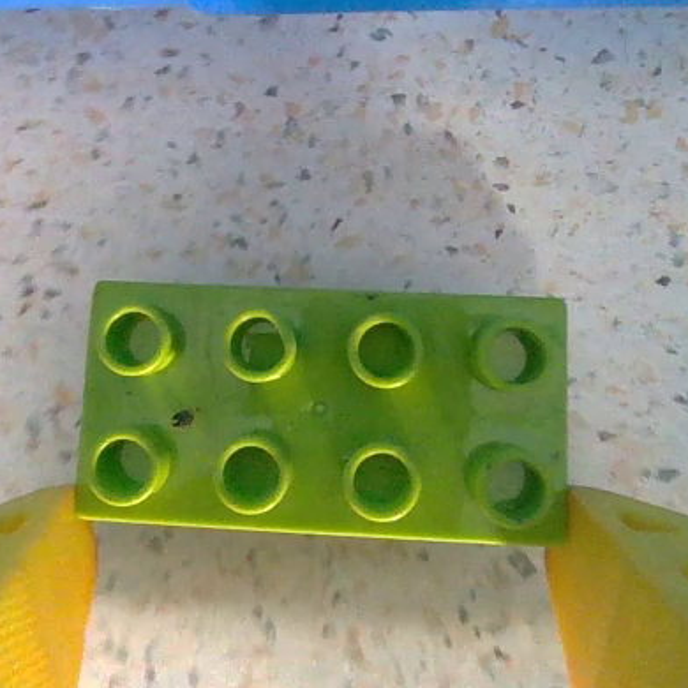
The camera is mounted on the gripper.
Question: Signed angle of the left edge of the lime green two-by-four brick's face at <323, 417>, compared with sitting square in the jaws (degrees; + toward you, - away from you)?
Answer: -1

